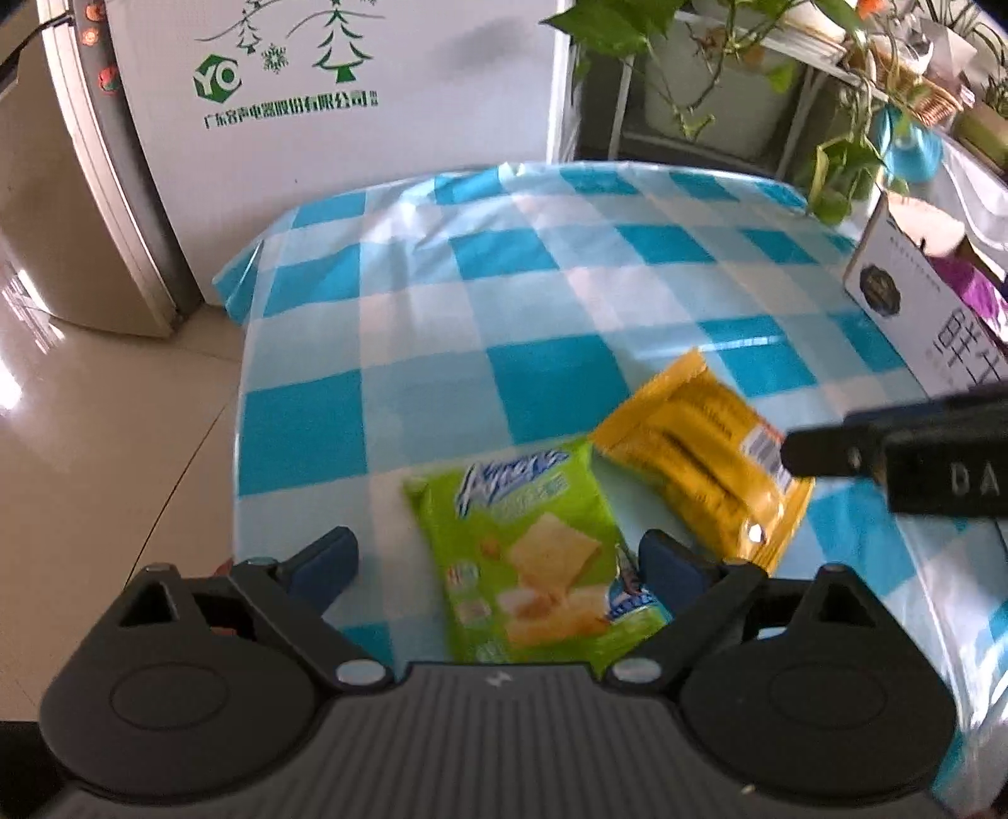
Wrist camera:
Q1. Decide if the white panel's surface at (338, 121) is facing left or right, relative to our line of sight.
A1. Left.

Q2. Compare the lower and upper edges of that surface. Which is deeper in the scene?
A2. The lower edge.

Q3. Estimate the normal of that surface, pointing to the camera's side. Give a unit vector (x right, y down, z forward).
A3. (-0.23, 0.77, -0.59)

